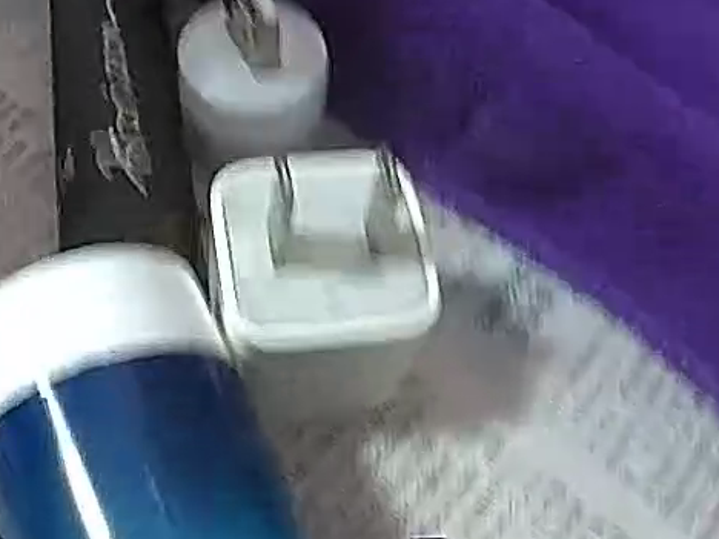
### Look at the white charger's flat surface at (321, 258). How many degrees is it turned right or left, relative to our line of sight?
Right by 6°

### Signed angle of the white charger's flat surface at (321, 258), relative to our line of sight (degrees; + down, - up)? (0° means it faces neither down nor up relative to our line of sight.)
-30

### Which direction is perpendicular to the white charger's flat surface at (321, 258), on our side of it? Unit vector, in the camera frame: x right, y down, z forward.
(0.13, -0.49, -0.86)

